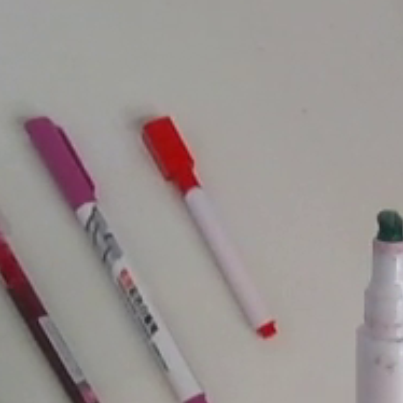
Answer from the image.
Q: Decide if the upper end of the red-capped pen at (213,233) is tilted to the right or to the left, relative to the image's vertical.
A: left
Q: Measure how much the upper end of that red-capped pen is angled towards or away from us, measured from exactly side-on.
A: 16° away
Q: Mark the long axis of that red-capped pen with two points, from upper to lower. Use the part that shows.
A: (153,121) and (269,337)
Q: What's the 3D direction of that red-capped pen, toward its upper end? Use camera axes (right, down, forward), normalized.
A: x=-0.44, y=-0.84, z=0.30
